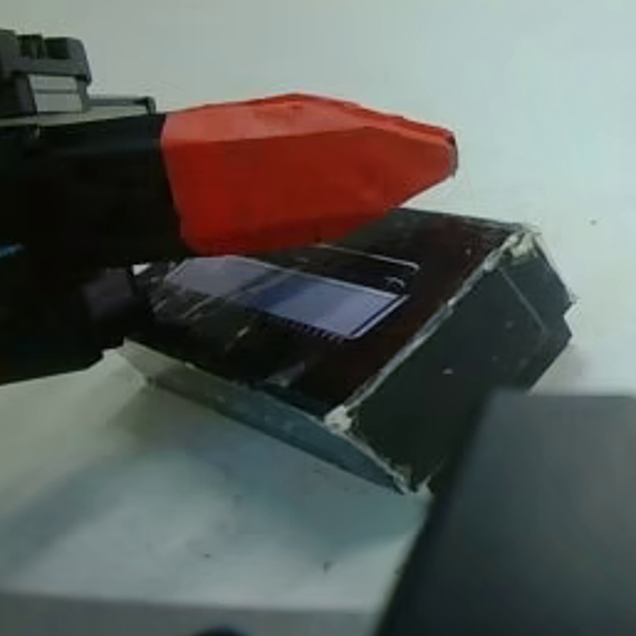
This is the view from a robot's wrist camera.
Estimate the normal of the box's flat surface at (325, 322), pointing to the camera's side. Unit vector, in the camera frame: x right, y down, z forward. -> [-0.53, -0.68, -0.51]
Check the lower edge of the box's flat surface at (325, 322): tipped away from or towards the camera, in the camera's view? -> Towards
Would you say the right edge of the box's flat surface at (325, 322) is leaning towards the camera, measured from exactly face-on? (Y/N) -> Y
